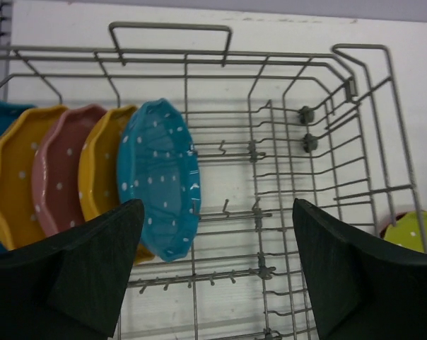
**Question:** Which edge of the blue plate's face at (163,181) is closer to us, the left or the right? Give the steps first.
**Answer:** Normal (right, down, forward): x=0.96, y=-0.11, z=-0.25
Result: Left.

